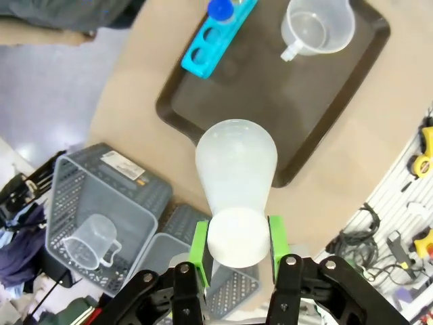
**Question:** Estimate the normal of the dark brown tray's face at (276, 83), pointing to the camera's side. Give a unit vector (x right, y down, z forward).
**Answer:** x=-0.14, y=0.35, z=-0.93

